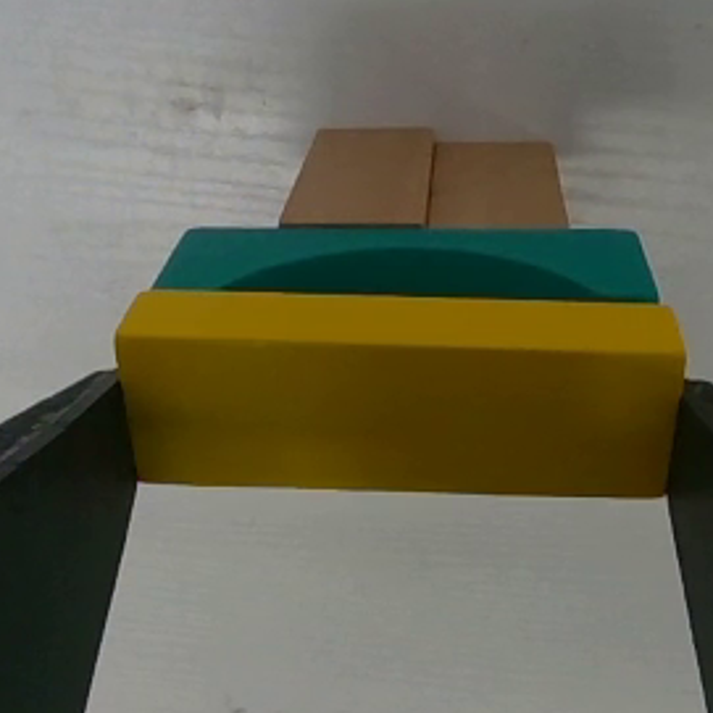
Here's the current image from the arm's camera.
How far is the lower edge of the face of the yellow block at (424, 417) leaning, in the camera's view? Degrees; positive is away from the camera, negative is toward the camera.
33
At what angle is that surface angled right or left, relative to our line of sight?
left by 3 deg
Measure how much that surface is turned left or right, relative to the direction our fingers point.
left by 1 deg
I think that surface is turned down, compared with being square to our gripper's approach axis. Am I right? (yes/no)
no
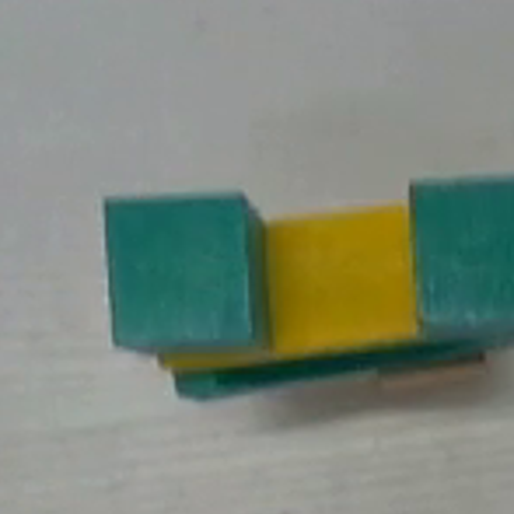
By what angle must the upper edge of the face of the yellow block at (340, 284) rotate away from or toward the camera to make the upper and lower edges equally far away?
turn it toward the camera by 12 deg
